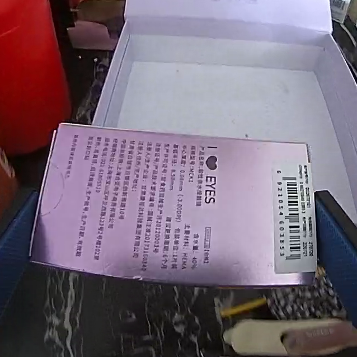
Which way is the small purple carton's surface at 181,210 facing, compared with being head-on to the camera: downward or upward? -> upward
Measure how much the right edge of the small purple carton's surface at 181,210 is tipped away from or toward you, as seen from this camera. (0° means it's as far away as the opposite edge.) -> 2° away from me
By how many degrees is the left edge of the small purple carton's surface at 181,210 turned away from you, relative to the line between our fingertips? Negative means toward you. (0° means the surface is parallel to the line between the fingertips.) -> 1
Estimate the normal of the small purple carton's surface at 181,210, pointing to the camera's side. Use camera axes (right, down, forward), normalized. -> [0.02, -0.29, -0.96]
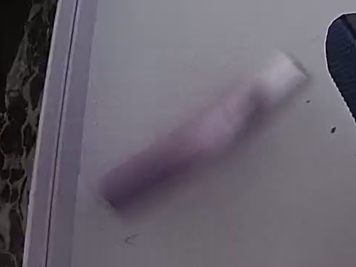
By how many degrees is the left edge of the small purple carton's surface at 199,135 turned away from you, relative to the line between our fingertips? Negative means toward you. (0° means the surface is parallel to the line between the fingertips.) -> 4
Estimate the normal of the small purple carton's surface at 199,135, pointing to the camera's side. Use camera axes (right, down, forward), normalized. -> [-0.01, -0.17, -0.99]
